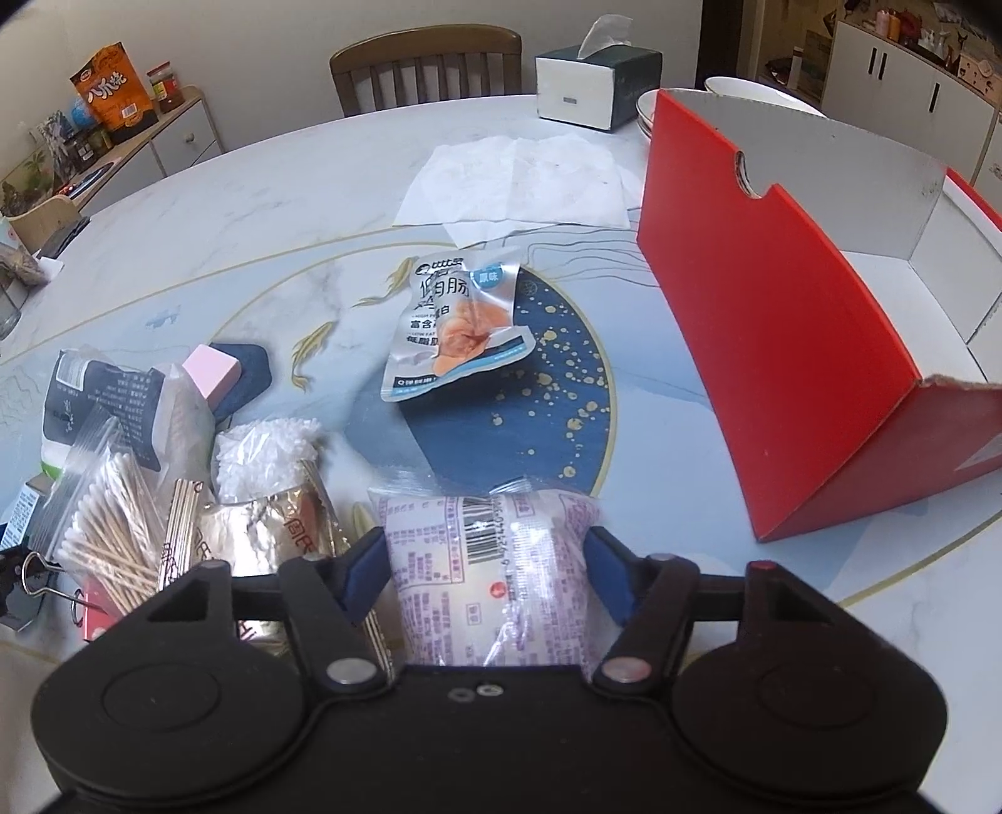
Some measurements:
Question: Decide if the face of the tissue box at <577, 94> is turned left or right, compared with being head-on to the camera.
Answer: left

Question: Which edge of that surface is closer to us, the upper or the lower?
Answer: the upper edge

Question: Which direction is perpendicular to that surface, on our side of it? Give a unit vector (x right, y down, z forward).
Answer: [-0.57, 0.69, -0.44]

